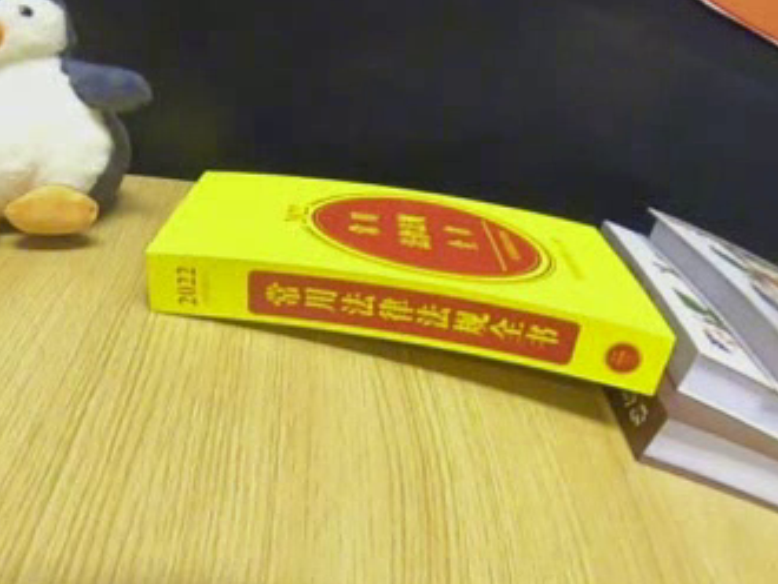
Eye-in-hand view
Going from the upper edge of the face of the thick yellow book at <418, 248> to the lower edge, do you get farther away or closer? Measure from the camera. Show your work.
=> Normal (right, down, forward): [0.13, -0.88, -0.45]
Result: closer
